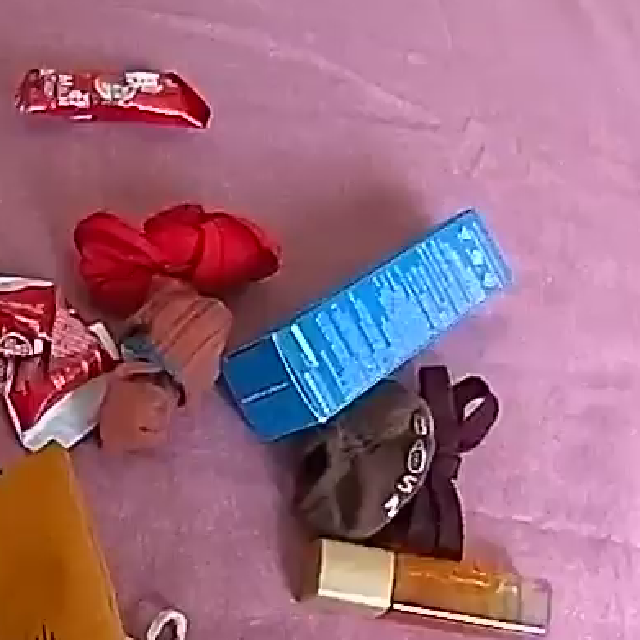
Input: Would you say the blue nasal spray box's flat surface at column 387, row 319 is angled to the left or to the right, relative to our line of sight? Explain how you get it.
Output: Normal (right, down, forward): [0.61, -0.29, -0.74]
Result: to the right
